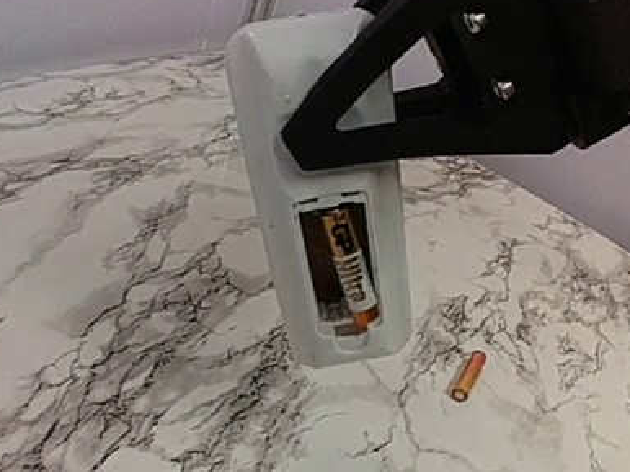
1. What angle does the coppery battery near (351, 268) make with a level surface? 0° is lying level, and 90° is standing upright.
58 degrees.
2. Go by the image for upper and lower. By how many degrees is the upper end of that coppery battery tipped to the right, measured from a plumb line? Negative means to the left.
-31
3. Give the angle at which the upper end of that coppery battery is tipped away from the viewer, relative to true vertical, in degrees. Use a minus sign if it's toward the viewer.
-6
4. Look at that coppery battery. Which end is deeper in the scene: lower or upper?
The lower end.
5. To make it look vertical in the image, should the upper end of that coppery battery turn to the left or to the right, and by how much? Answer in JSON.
{"turn": "right", "degrees": 17}
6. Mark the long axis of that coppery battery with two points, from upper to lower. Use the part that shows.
(333, 208) and (369, 327)
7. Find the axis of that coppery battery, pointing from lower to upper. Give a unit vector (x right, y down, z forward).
x=-0.28, y=-0.84, z=-0.46
